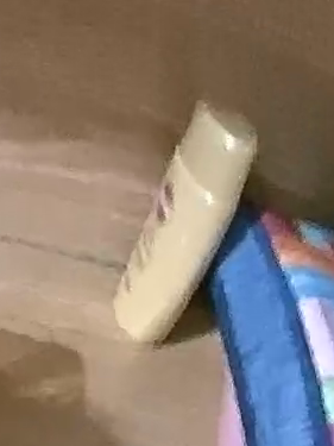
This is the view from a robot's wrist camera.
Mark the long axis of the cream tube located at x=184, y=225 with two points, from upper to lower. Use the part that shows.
x=229, y=110 and x=132, y=337

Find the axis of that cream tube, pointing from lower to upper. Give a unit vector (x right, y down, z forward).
(0.37, -0.80, -0.46)

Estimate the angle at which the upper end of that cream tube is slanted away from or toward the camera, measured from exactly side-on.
28 deg toward the camera.

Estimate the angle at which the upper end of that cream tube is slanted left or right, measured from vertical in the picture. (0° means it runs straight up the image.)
23 deg right.

